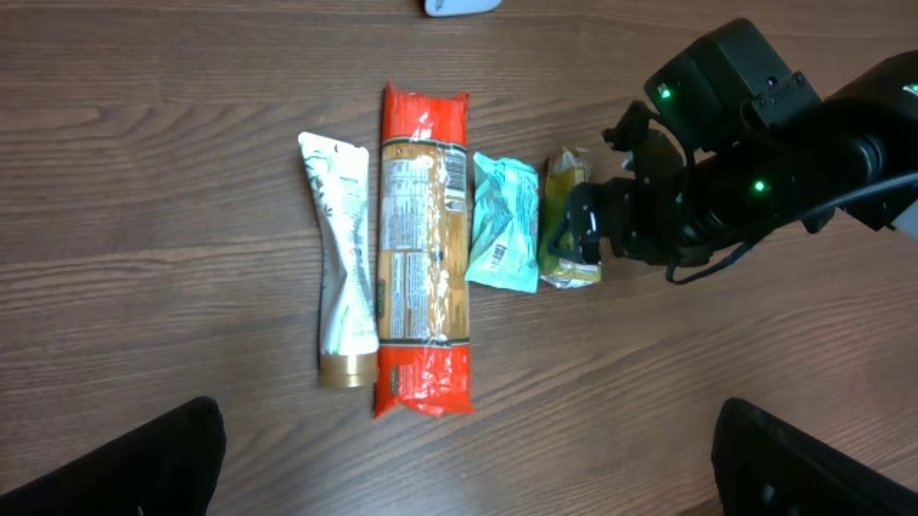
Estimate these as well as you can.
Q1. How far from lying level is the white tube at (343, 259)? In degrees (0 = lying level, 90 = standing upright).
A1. 2°

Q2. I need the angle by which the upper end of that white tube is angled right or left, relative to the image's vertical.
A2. left by 3°

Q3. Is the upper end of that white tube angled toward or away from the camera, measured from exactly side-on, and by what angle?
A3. away from the camera by 10°

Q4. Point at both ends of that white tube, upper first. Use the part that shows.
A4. (336, 132) and (350, 386)

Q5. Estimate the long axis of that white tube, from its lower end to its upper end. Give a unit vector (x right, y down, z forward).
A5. x=-0.09, y=-0.98, z=0.15

